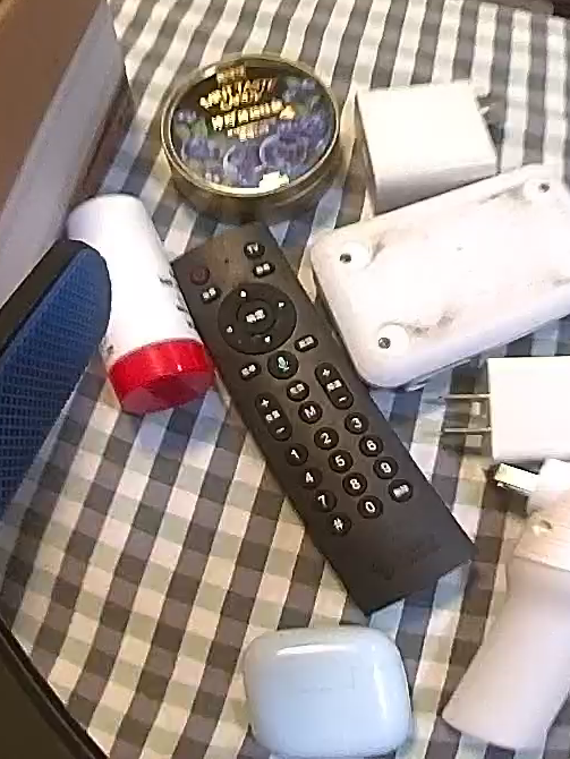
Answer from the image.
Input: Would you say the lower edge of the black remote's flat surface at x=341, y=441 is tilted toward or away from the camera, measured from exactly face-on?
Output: Toward.
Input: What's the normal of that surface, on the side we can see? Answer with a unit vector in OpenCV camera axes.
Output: (-0.13, -0.28, -0.95)
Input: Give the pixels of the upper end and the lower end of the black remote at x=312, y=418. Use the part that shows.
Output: x=215, y=236 and x=423, y=590
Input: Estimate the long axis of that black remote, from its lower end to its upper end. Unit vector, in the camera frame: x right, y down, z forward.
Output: (-0.44, -0.84, 0.32)
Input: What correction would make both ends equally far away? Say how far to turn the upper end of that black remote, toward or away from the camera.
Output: Turn it toward the camera by 16 degrees.
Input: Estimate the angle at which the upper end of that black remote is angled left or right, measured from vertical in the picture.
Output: Left by 30 degrees.
